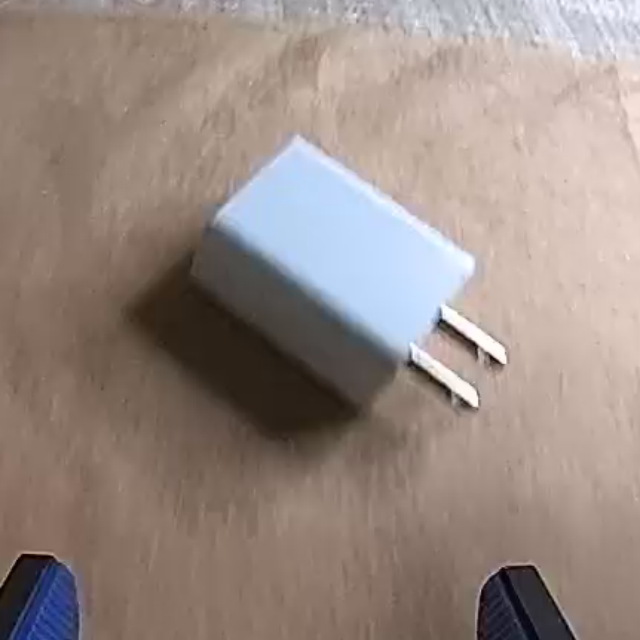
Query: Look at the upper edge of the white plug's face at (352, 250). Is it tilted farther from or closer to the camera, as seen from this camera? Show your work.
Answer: Normal (right, down, forward): x=0.26, y=-0.52, z=-0.82
Result: farther
